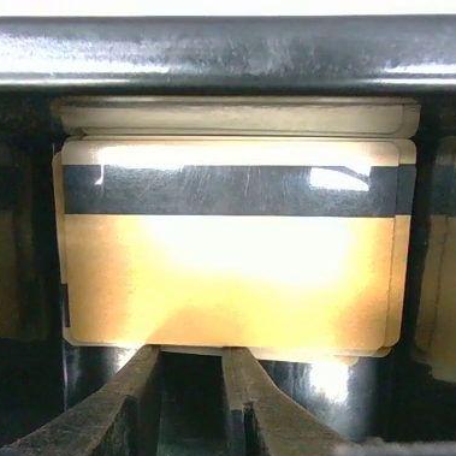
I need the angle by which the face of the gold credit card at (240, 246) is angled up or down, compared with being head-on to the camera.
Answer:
down by 10 degrees
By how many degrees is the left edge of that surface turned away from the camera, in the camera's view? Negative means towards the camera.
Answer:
1
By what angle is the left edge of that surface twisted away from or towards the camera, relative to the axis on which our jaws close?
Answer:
away by 4 degrees
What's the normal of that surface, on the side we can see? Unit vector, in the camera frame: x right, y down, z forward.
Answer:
[-0.03, 0.14, -0.99]
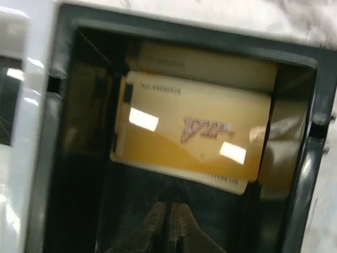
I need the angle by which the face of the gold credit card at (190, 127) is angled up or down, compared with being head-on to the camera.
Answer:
0 degrees
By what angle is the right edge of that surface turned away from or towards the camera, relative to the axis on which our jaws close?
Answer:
towards by 3 degrees
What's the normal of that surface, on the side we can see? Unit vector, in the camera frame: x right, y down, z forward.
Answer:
[-0.10, 0.00, -1.00]
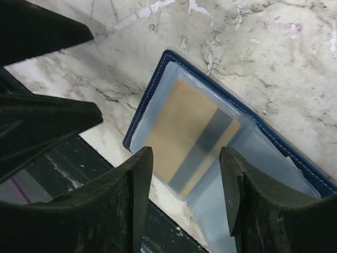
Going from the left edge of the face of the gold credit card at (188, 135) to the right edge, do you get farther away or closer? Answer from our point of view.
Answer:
closer
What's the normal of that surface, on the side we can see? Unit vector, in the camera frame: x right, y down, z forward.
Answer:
[-0.55, 0.30, -0.78]
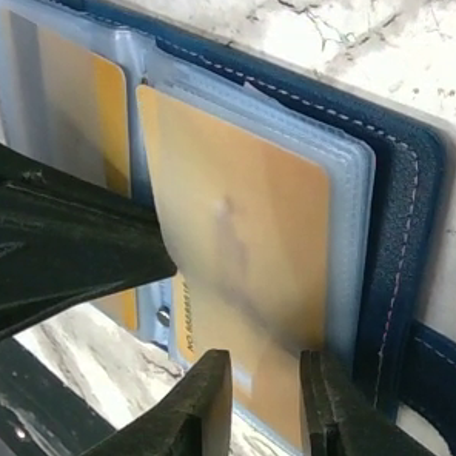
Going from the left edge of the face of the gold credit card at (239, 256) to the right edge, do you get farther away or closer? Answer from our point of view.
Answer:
closer
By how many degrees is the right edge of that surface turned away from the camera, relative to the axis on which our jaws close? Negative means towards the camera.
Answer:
-42
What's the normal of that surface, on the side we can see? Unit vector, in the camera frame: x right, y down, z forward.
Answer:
[-0.72, 0.40, -0.56]
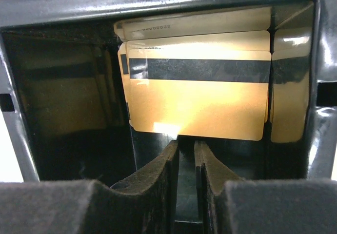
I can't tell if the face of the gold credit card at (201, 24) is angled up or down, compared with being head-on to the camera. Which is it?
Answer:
down
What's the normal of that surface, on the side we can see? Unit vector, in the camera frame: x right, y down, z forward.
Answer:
[0.06, 0.97, 0.24]
